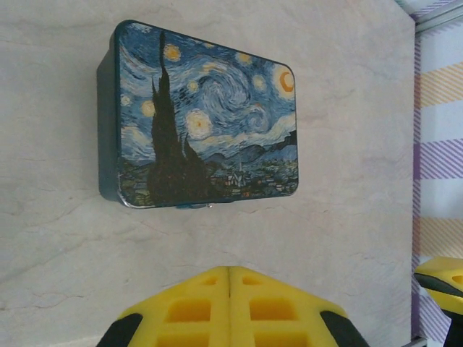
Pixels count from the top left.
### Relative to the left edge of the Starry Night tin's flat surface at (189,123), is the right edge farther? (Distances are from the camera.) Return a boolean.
True

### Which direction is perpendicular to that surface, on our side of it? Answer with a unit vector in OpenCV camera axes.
[0.59, -0.04, -0.81]

